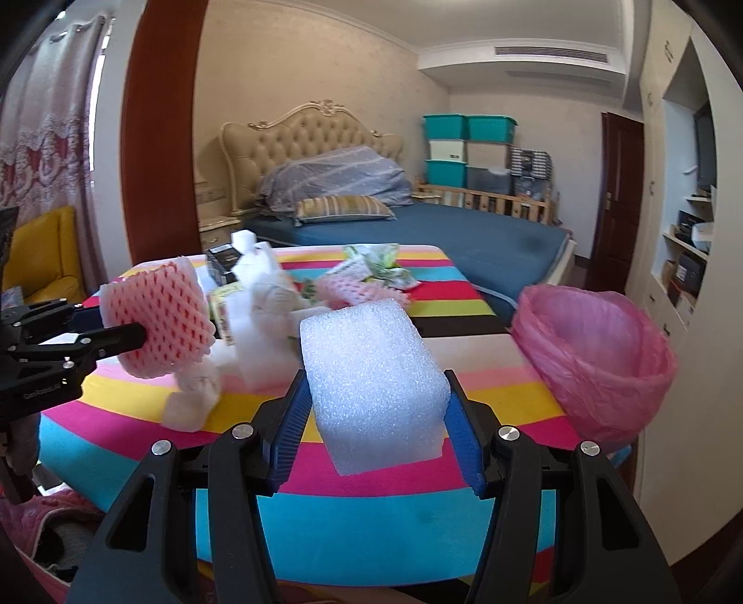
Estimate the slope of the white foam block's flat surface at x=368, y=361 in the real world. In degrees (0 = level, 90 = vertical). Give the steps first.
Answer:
Normal (right, down, forward): x=-0.08, y=-0.71, z=-0.70
Up: x=0.00, y=-0.90, z=-0.43
Result: 19 degrees
